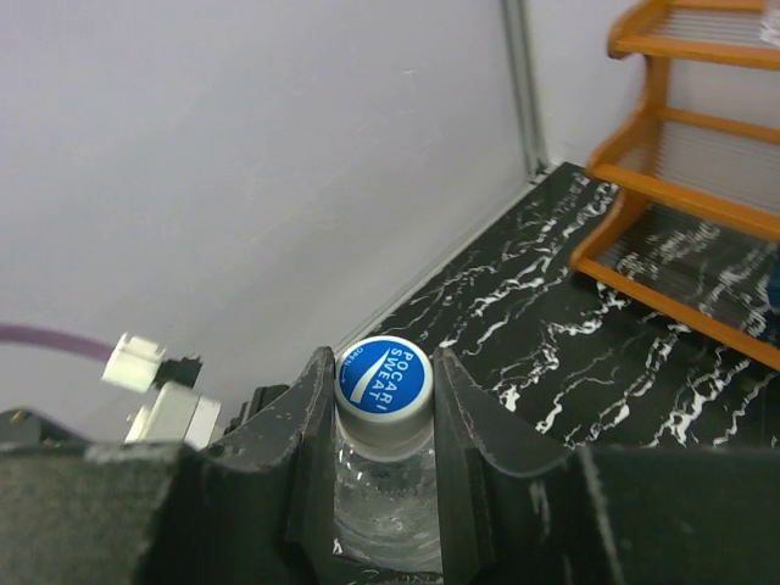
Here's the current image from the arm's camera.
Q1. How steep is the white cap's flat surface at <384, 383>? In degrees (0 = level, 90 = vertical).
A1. 17 degrees

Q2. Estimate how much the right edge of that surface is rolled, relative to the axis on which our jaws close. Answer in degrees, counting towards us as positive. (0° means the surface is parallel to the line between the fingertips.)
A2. 1

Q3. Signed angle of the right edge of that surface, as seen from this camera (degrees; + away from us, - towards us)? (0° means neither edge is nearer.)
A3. -3

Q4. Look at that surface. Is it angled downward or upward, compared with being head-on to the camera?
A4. Up

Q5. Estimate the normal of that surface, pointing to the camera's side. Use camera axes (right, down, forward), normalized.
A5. x=-0.03, y=-0.65, z=-0.76

